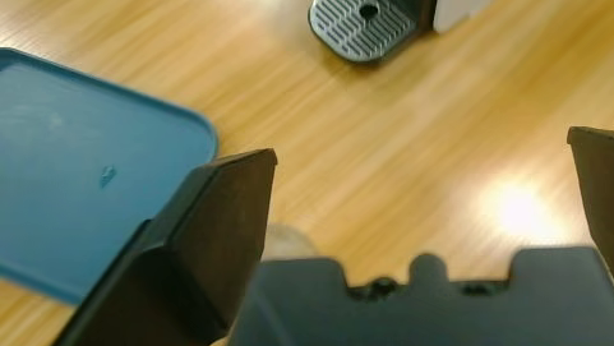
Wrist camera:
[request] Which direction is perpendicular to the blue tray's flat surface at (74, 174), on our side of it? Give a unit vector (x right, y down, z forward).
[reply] (-0.17, -0.29, -0.94)
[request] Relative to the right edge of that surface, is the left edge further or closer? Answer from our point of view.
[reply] further
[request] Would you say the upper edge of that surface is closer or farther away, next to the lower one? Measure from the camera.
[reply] farther away
